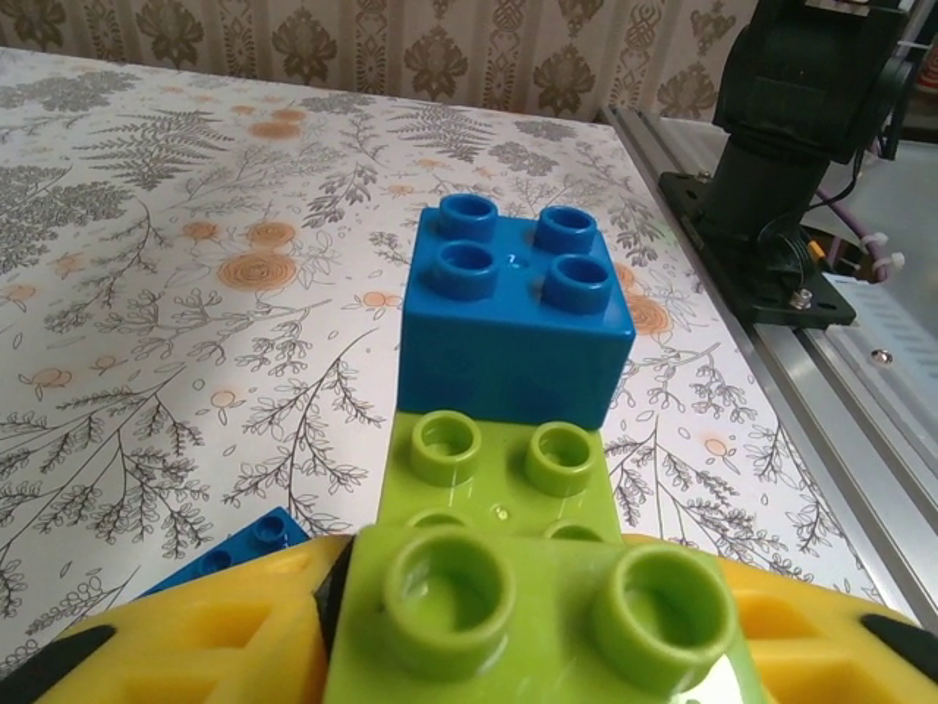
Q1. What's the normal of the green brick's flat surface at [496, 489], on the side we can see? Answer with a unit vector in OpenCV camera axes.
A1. x=0.09, y=-0.75, z=-0.65

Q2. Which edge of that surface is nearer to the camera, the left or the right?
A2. The left edge.

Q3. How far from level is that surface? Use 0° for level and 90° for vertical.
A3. 2°.

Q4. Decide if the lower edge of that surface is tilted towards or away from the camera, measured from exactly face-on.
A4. Towards the camera.

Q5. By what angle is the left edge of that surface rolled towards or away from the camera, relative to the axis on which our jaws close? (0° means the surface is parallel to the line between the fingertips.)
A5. 7° towards the camera.

